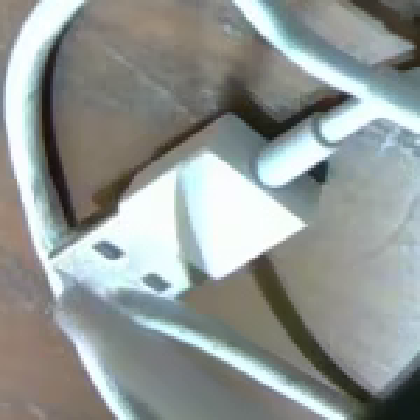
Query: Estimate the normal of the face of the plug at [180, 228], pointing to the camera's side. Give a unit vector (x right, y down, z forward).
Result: x=-0.39, y=0.73, z=-0.57
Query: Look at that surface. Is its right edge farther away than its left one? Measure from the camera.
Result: nope
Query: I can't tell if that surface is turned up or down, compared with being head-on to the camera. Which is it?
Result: down
